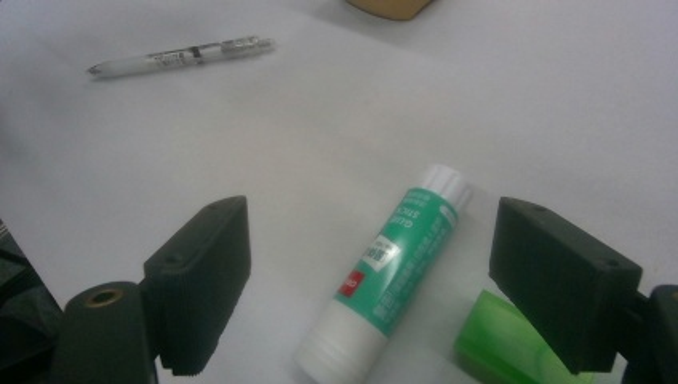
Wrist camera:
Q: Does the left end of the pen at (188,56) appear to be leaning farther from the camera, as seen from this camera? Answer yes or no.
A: yes
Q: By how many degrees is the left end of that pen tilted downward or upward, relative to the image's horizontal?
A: down by 9 degrees
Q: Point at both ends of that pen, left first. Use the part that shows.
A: (89,72) and (274,42)
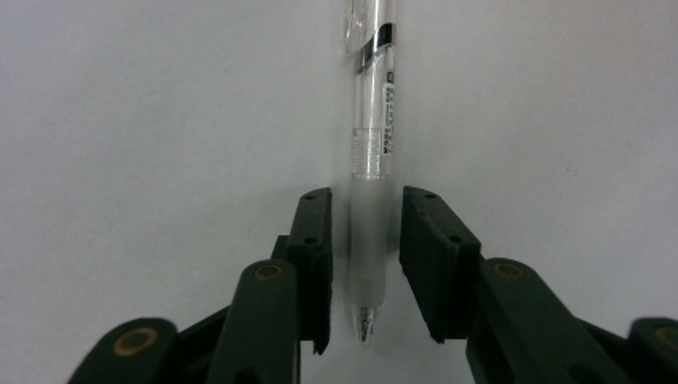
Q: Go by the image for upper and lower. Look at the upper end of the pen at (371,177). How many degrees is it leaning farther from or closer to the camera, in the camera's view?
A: closer by 5 degrees
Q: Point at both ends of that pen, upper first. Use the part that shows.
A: (377,0) and (364,346)
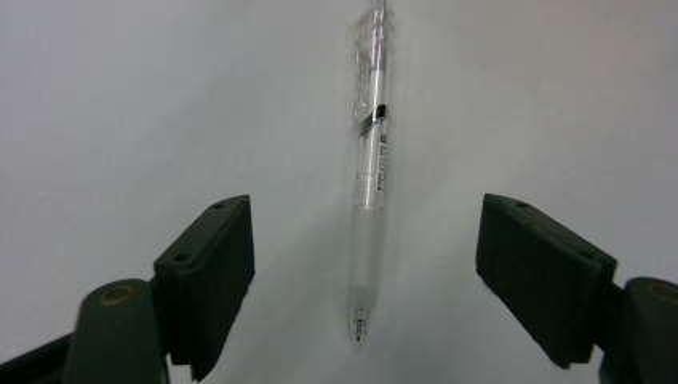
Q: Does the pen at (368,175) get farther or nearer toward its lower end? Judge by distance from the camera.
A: nearer
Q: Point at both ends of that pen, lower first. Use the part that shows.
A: (361,341) and (374,0)
